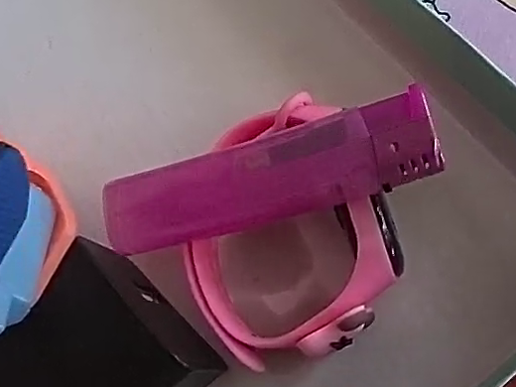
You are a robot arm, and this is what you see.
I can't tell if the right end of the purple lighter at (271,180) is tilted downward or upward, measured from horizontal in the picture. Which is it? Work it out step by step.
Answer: Ends: right (437,130); left (102,220)
Result: upward
